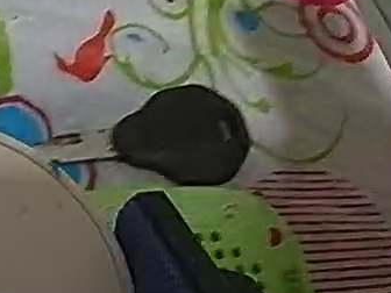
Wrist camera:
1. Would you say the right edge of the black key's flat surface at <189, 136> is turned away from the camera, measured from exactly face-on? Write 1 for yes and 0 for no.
1
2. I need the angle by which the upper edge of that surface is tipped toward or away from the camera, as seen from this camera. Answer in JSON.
{"direction": "away", "degrees": 32}
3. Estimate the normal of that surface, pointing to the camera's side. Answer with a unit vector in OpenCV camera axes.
[0.32, -0.49, -0.81]
